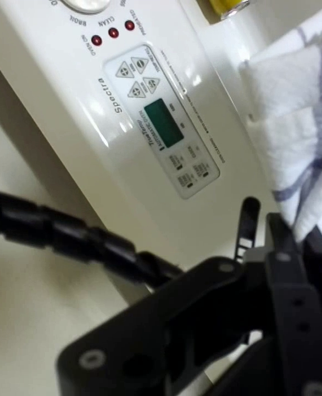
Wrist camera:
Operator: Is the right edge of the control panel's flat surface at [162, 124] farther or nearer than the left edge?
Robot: Farther.
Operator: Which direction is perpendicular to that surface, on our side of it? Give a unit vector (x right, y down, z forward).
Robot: x=0.39, y=-0.02, z=-0.92
